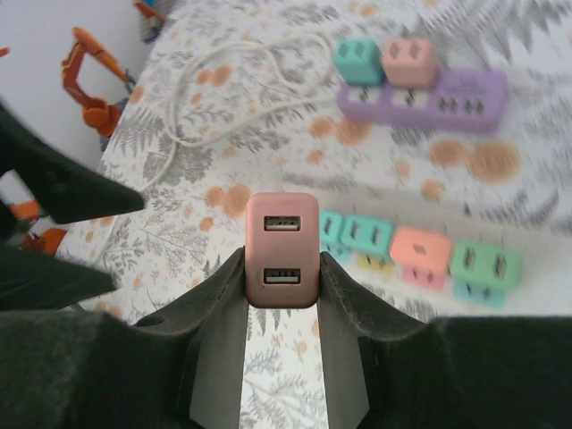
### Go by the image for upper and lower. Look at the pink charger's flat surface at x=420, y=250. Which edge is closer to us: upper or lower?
the lower edge

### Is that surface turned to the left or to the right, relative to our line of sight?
to the left

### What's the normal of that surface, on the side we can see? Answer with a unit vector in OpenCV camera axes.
x=-0.49, y=-0.26, z=-0.83

